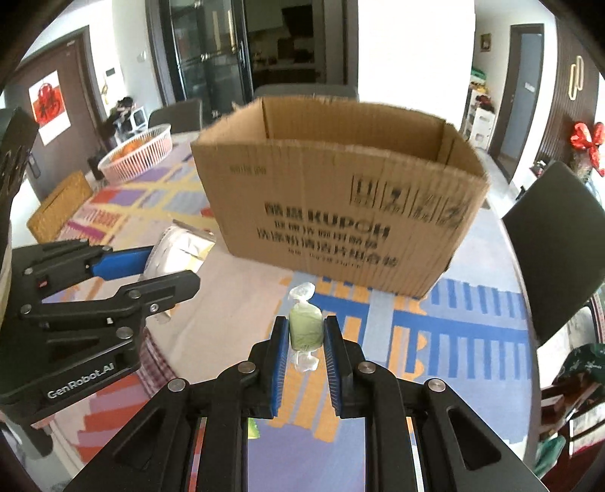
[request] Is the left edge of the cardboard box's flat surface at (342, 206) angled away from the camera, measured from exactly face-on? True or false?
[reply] true
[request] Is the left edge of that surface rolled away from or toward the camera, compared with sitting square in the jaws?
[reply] away
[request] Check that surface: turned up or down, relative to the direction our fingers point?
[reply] down
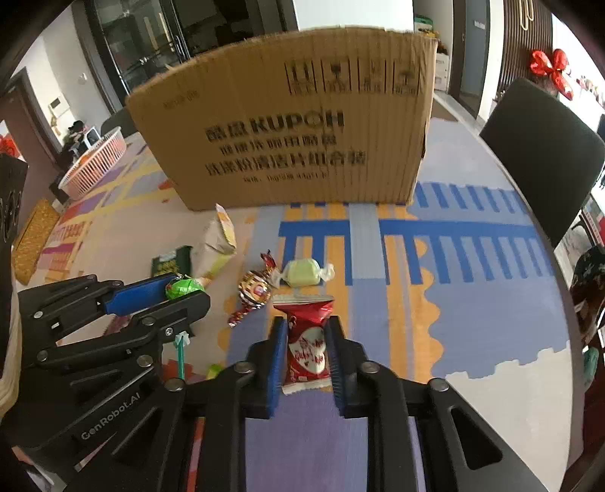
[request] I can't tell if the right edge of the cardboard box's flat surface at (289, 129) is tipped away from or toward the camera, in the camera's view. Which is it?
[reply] toward
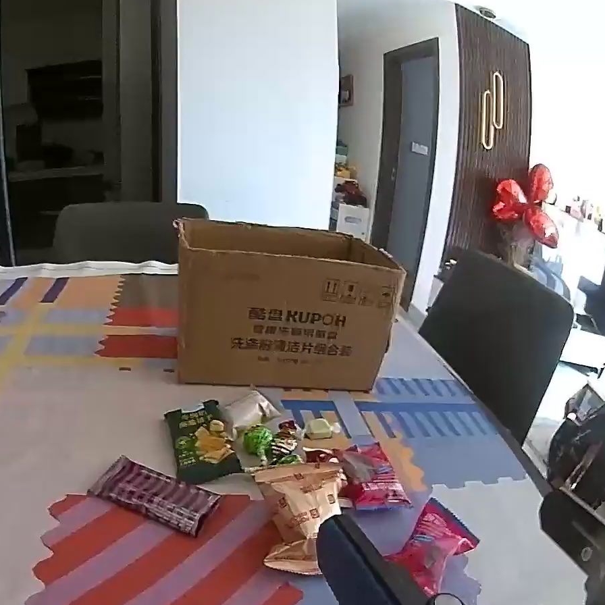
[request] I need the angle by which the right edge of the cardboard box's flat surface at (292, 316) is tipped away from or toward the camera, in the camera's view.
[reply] away by 14 degrees
